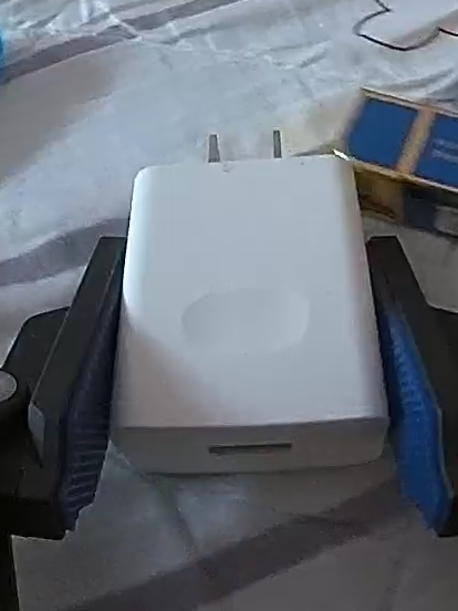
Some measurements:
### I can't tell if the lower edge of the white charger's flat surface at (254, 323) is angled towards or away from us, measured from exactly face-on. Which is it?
Towards

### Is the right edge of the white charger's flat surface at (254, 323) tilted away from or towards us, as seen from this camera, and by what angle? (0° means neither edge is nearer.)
3 deg towards

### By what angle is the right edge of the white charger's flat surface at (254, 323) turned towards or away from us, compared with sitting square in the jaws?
3 deg towards

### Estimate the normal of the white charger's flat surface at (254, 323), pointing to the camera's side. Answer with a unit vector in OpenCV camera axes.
(-0.07, -0.48, -0.88)

